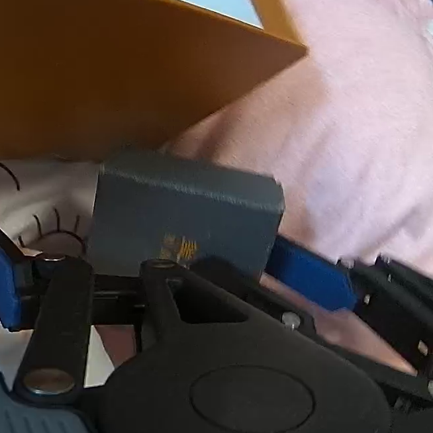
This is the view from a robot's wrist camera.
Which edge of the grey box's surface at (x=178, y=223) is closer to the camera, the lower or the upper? The upper edge.
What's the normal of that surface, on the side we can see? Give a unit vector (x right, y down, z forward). x=-0.03, y=0.39, z=-0.92
